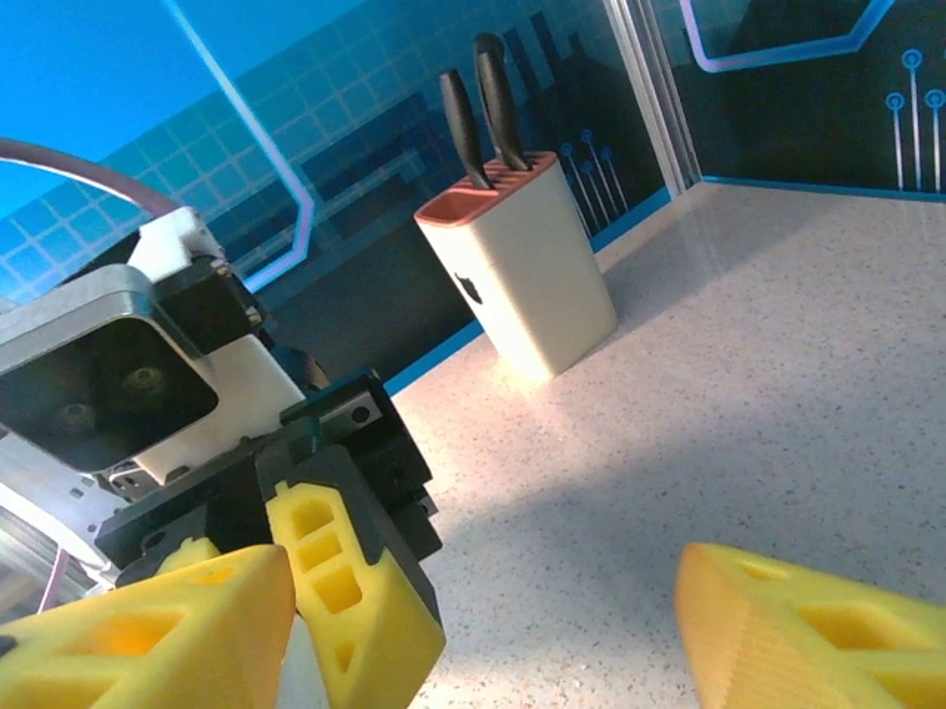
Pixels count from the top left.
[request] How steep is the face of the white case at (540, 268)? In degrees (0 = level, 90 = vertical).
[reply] 88 degrees
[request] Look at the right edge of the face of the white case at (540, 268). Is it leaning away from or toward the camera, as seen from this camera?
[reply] away from the camera
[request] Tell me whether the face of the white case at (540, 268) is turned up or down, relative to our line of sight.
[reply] down
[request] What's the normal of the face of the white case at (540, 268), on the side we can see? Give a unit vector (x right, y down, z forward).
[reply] x=0.42, y=0.32, z=-0.85
